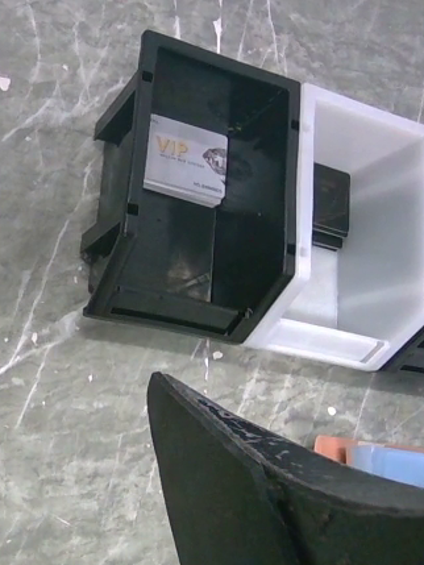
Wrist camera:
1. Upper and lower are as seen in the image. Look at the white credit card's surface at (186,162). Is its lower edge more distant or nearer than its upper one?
nearer
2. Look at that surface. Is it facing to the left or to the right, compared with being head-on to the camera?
right
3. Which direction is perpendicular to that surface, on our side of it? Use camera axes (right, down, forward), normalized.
(0.55, -0.16, -0.82)
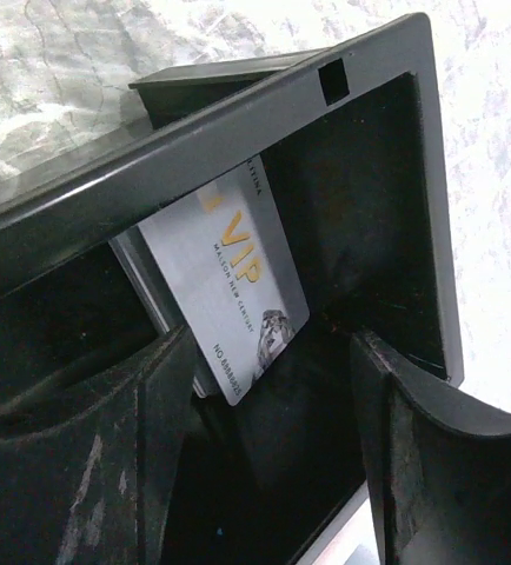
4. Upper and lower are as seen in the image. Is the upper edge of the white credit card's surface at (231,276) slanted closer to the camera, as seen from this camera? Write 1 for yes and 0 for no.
1
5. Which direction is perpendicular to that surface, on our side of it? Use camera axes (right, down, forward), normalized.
(0.58, 0.28, -0.77)
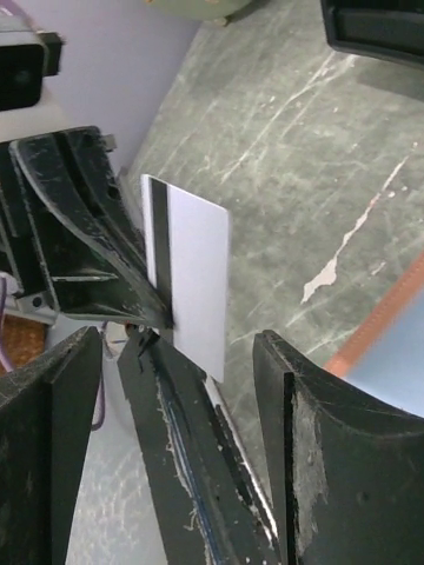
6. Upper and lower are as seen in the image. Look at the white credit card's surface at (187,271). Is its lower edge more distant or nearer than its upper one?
more distant
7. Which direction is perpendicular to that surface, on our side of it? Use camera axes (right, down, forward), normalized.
(-0.77, 0.33, -0.54)
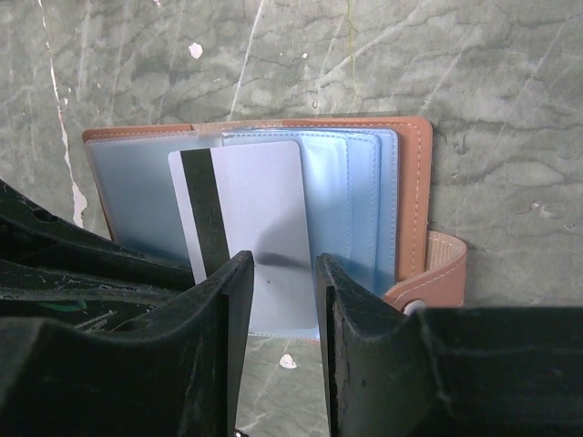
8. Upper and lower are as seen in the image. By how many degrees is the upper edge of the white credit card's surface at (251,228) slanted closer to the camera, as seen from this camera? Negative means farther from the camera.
24
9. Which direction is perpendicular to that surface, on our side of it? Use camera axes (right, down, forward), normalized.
(-0.29, 0.36, -0.89)
